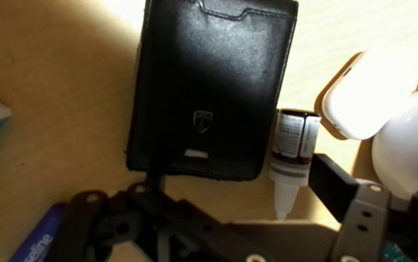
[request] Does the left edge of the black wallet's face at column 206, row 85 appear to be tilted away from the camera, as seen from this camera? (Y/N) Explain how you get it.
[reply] Normal (right, down, forward): (0.19, 0.20, -0.96)
Result: N
